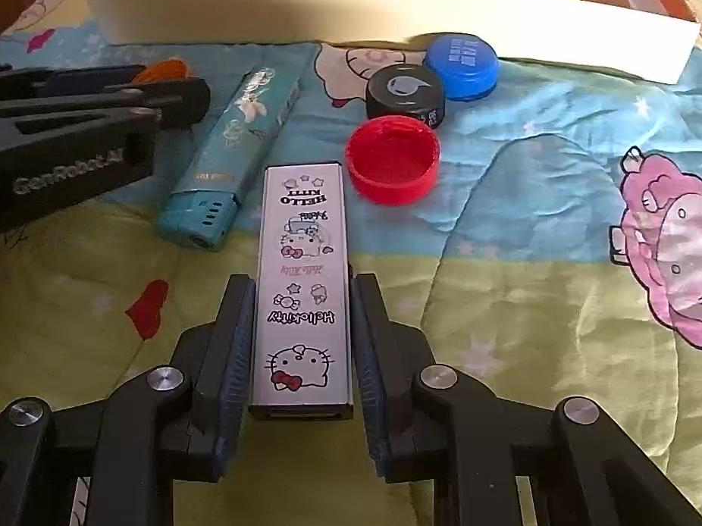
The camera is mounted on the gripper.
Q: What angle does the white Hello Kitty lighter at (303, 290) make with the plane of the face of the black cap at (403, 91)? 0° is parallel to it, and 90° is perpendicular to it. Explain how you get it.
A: Ends: lower (303, 417); upper (303, 162)
Axis, upper to lower (right, down, forward): (0.06, 0.84, -0.54)
Other normal: (-0.08, -0.48, -0.87)
Result: 3 degrees
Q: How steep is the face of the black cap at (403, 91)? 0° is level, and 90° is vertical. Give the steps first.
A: Normal (right, down, forward): (-0.08, -0.48, -0.87)
Up: (-0.07, -0.48, -0.88)
Result: 1 degree
